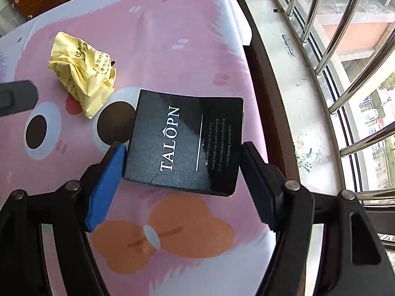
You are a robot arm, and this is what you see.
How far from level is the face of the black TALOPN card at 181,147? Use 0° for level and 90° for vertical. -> 9°
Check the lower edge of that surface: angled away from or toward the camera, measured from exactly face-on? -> toward
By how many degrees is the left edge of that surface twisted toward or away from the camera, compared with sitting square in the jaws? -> 2° away
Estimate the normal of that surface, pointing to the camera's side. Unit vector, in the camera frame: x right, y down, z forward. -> [0.03, -0.23, -0.97]
